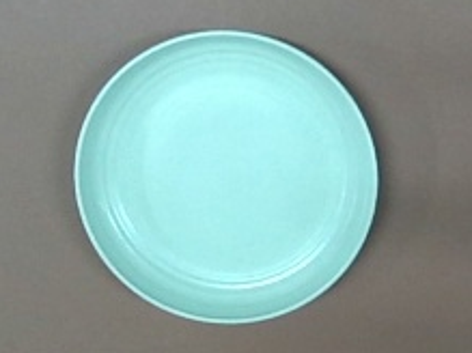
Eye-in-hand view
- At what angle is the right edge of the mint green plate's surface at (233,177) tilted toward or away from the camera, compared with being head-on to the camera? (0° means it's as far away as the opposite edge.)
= 6° toward
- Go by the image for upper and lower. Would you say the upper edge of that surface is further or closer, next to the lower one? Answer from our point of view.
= closer
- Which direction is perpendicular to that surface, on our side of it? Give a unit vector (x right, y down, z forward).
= (-0.10, 0.22, -0.97)
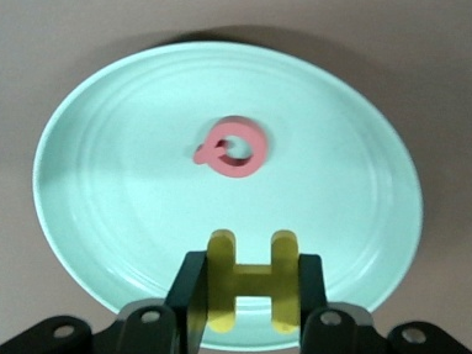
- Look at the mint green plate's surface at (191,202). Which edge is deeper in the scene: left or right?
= left
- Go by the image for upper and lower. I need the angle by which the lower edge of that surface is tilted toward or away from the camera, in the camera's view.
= 39° away
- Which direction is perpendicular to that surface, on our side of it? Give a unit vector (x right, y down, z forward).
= (-0.15, 0.58, -0.80)
